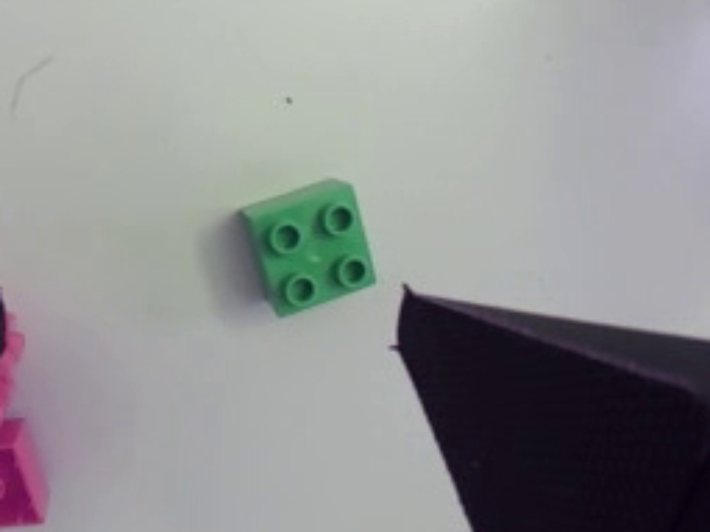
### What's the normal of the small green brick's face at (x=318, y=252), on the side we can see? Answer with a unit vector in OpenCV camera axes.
[0.31, 0.19, -0.93]

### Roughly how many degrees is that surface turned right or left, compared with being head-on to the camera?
Right by 15°

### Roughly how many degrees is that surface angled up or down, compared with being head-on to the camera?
Down by 10°

